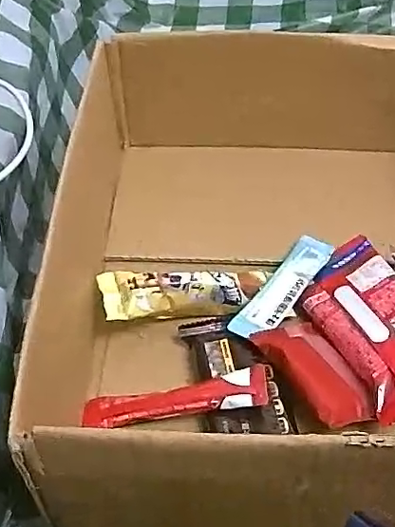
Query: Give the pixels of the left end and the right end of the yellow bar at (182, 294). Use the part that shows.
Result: (96, 302) and (268, 287)
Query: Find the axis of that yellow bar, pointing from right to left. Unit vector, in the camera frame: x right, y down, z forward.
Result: [-0.97, 0.08, -0.24]
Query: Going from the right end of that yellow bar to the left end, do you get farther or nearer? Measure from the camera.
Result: Nearer.
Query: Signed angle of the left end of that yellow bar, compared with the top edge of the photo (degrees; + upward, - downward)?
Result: -5
